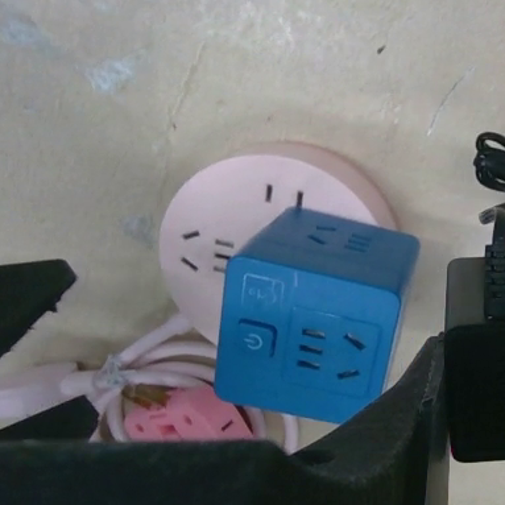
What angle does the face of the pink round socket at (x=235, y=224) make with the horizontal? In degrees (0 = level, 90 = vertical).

0°

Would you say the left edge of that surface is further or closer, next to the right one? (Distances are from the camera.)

further

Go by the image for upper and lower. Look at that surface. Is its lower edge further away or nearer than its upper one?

further away

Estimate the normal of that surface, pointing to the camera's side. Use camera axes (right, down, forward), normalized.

[-0.36, 0.34, -0.87]

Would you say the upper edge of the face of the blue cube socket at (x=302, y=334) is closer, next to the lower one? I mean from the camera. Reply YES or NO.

YES

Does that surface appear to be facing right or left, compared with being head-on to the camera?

left

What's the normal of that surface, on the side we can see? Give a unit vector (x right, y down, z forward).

[-0.36, 0.32, -0.88]

